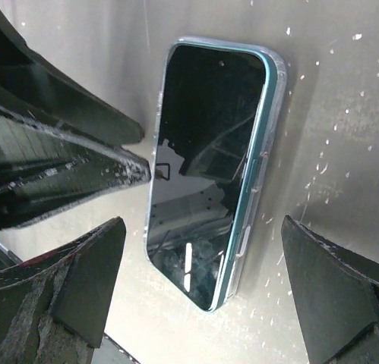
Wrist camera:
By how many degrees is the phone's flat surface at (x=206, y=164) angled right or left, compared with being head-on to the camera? 42 degrees left
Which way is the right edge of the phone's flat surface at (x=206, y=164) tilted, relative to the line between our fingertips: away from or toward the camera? Toward the camera
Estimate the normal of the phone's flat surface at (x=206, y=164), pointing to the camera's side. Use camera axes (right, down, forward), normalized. [-0.71, 0.15, -0.69]
